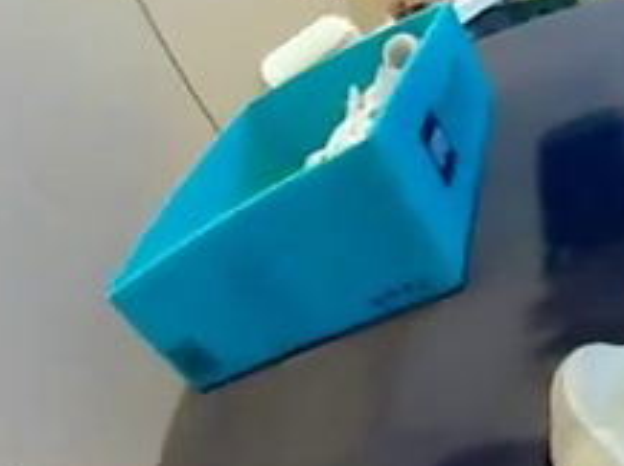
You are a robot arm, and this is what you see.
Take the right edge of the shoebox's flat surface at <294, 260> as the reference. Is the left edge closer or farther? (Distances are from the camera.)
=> farther
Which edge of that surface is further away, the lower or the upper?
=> the lower edge
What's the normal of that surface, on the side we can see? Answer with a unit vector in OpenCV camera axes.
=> (-0.24, 0.60, -0.77)
